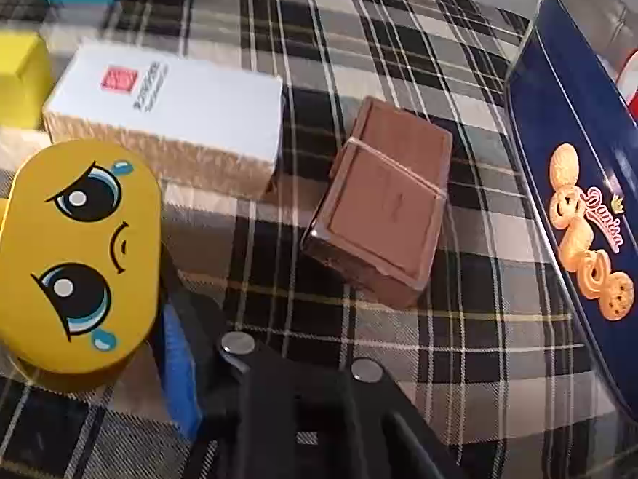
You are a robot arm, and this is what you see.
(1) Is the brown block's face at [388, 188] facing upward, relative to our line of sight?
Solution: yes
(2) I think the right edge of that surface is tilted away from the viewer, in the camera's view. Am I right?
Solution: yes
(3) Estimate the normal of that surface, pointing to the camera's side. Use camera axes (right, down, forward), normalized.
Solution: (0.30, -0.47, -0.83)
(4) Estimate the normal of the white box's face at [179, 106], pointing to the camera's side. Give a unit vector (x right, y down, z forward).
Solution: (0.32, -0.41, -0.86)
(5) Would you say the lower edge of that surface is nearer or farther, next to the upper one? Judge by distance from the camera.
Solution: nearer
